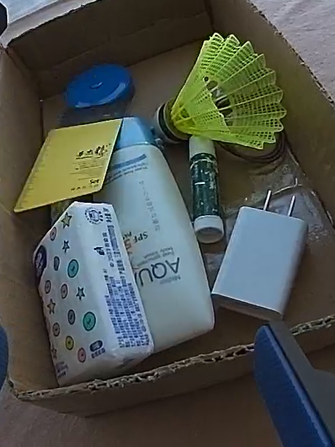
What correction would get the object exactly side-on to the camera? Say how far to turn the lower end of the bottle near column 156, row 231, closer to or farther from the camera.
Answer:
turn it farther from the camera by 36°
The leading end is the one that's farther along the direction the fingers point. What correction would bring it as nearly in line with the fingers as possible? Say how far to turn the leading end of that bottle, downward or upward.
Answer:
turn it down by 37°
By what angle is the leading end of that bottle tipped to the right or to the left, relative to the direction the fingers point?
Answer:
left by 15°
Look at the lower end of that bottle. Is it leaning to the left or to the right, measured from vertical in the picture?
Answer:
right
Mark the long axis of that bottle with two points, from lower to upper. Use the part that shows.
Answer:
column 189, row 342 and column 121, row 119
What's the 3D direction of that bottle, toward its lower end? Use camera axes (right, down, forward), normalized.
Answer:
[0.26, 0.79, -0.56]
